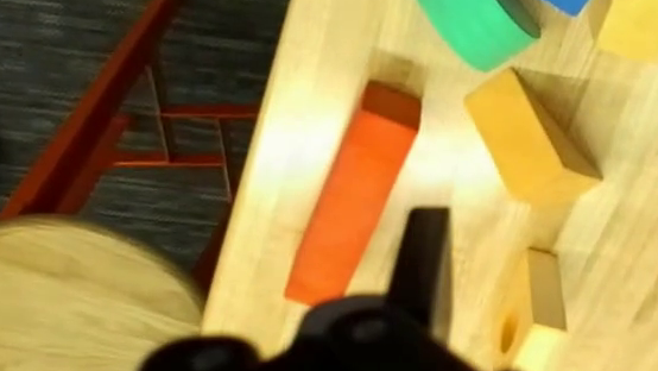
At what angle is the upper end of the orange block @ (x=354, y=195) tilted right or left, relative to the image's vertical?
24 deg right.
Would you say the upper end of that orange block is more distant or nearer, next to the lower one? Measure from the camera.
Nearer.
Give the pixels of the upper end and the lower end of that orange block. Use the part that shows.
(x=401, y=90) and (x=305, y=304)
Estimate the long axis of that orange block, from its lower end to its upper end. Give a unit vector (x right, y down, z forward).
x=0.33, y=-0.79, z=-0.53
